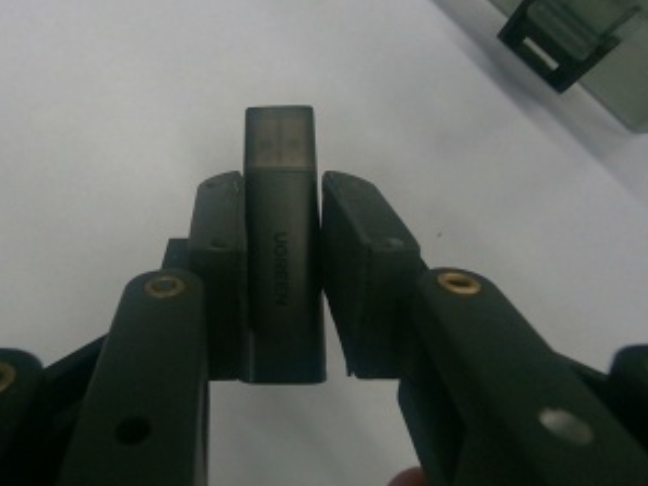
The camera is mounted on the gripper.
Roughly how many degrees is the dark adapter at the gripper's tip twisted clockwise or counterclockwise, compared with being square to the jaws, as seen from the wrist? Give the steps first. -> Ends: upper (280, 106); lower (287, 382)
Axis, lower to upper (right, down, forward): [-0.04, -0.99, 0.16]
Fingers: [-0.15, -0.35, 0.93]
Result: Counterclockwise by 1 degree.
